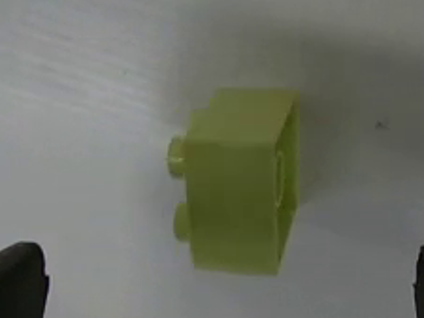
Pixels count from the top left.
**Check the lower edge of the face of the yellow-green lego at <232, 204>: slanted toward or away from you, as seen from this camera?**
away from me

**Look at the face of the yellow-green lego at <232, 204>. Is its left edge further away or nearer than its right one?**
further away

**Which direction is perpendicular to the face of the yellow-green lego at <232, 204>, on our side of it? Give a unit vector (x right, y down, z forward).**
[-0.21, 0.36, -0.91]

